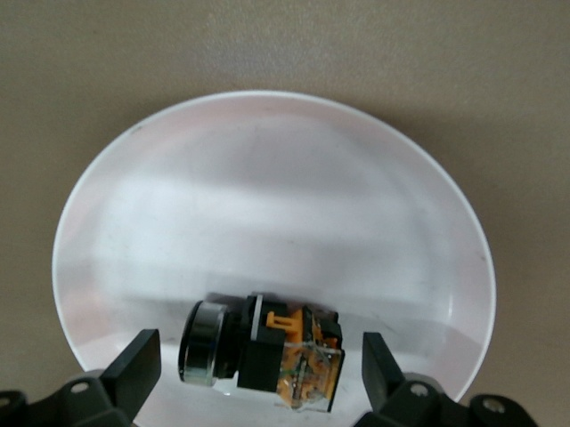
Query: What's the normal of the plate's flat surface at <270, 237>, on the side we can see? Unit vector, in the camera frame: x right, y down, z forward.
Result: (-0.09, 0.33, -0.94)
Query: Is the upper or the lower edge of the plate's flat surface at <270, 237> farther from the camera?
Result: the lower edge
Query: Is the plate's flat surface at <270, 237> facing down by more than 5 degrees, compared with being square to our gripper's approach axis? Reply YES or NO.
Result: YES
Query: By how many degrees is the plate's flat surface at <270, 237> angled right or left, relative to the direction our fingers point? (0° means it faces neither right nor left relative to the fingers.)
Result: 6 degrees left
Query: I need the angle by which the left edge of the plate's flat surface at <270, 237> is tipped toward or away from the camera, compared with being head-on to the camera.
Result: 8 degrees away from the camera
